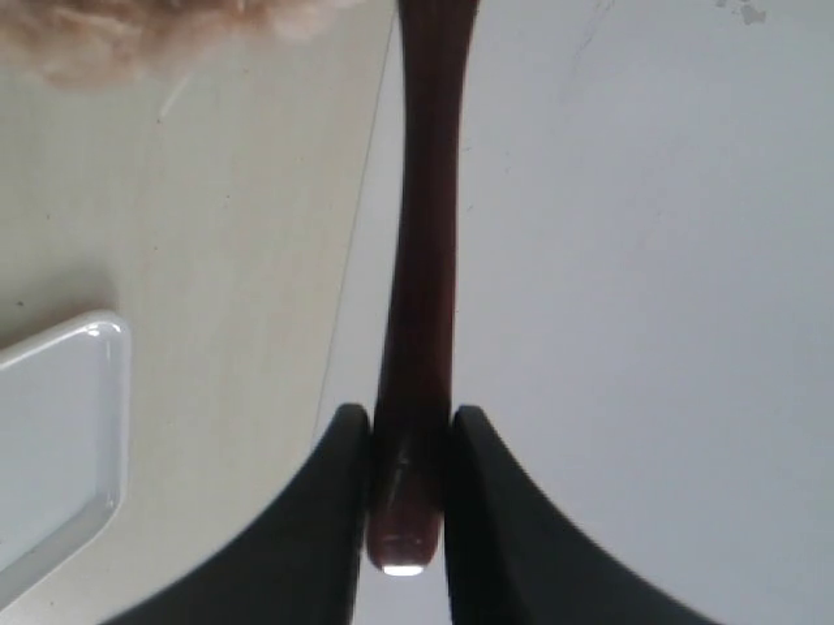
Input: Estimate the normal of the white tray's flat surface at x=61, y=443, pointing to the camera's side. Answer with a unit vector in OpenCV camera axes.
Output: [0.84, 0.46, -0.30]
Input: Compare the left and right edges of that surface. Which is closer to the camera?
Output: Left.
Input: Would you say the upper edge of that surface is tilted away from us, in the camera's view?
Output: No.
